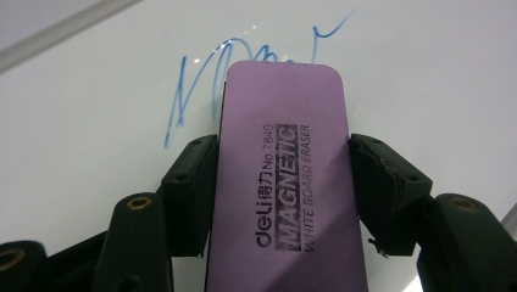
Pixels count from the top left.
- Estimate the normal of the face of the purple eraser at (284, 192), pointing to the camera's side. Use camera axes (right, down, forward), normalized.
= x=0.03, y=-0.44, z=-0.90
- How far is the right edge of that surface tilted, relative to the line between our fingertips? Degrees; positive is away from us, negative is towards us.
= 2
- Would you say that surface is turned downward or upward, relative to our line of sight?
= upward
